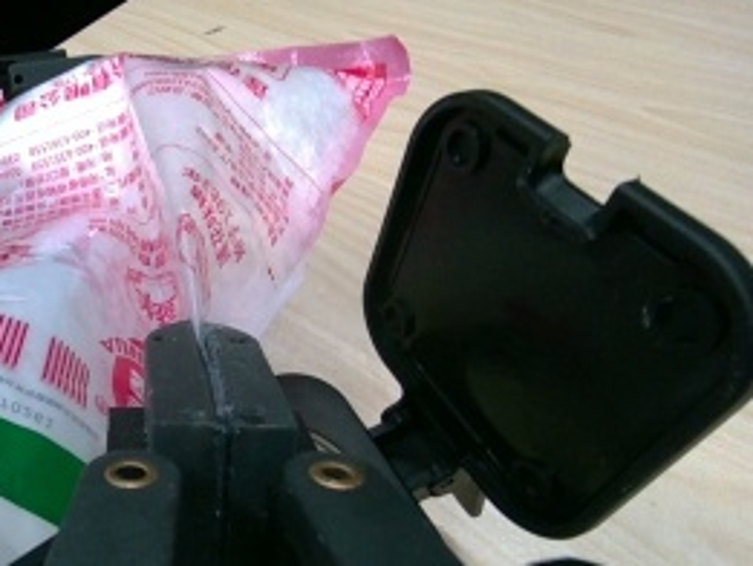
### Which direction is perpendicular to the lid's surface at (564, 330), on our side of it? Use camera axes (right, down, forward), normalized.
[-0.83, 0.23, -0.50]

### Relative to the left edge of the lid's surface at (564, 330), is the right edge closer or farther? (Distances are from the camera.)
Closer.

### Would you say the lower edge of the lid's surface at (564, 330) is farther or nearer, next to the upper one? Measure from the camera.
Farther.

